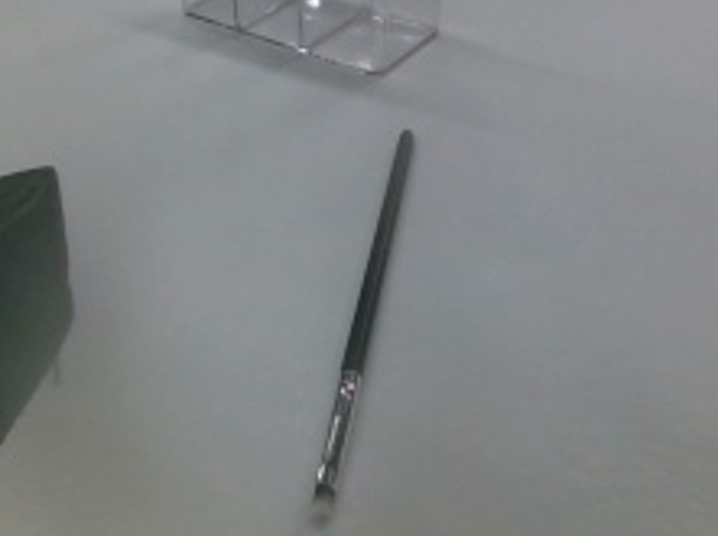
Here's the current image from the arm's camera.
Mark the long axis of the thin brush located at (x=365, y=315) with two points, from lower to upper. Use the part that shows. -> (x=317, y=521) and (x=407, y=131)
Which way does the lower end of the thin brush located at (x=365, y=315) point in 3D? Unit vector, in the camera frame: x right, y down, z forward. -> x=-0.19, y=0.71, z=-0.68
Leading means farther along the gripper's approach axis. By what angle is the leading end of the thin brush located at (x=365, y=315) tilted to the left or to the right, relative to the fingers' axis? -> 12 deg right
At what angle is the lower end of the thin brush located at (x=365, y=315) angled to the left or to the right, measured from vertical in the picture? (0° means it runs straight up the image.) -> 13 deg left
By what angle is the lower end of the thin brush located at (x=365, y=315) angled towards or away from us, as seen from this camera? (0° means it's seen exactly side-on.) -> 43 deg towards
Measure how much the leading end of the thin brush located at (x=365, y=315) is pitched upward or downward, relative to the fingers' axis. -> 19 deg up
